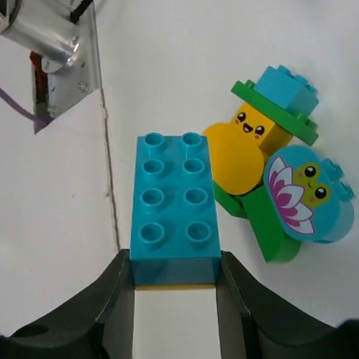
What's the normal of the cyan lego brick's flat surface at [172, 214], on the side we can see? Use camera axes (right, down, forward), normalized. [-0.03, -0.66, -0.75]
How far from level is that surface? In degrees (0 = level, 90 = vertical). 44°
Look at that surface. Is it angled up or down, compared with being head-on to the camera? up
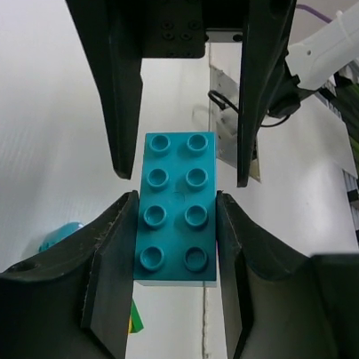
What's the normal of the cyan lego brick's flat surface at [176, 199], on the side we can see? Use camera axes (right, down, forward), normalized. [-0.06, -0.46, -0.89]
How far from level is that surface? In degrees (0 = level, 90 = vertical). 44°
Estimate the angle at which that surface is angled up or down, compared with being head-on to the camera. up by 24°
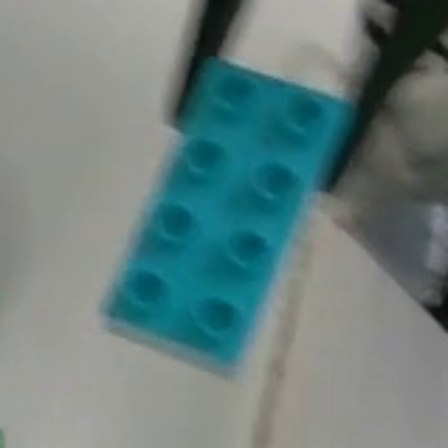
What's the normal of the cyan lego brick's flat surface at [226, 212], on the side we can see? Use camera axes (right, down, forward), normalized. [0.14, -0.29, -0.95]
